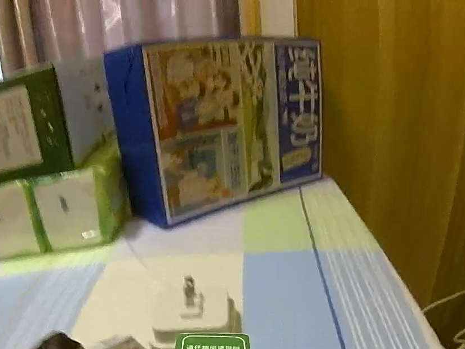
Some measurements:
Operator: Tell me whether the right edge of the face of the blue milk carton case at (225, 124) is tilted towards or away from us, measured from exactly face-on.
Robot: Away
